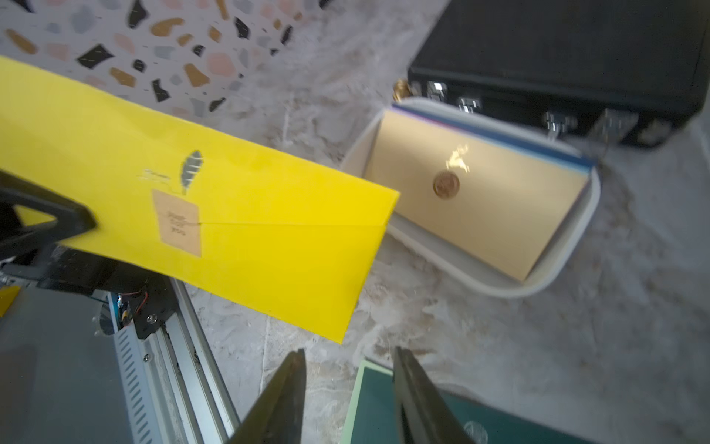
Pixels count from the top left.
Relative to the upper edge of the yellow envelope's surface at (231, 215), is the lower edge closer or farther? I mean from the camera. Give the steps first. Normal (right, down, forward): (-0.14, 0.40, -0.91)
Result: Farther
